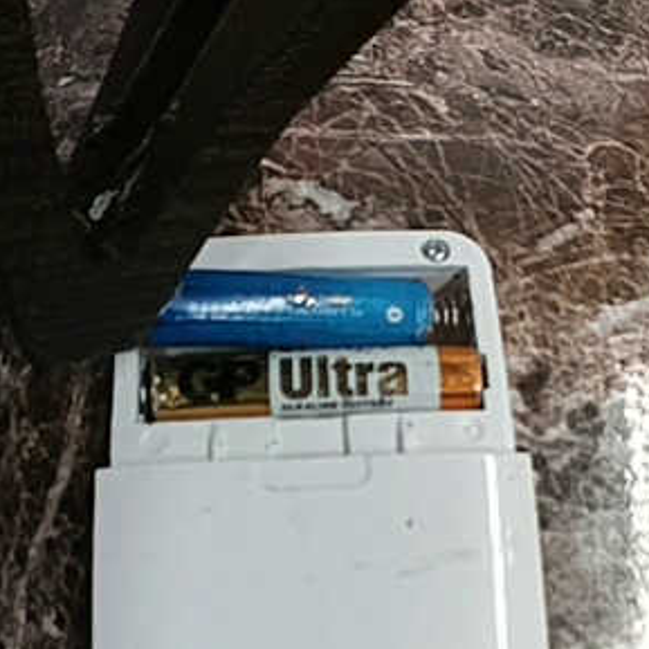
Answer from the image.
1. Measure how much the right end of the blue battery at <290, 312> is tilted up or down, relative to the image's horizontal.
up by 2 degrees
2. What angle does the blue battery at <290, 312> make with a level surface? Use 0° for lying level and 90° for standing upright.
3 degrees
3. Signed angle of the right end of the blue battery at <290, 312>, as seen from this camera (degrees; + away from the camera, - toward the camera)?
1
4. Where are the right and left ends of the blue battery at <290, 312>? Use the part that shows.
<434, 310> and <145, 319>
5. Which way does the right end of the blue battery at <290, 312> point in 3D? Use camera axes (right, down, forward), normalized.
[1.00, -0.03, 0.06]
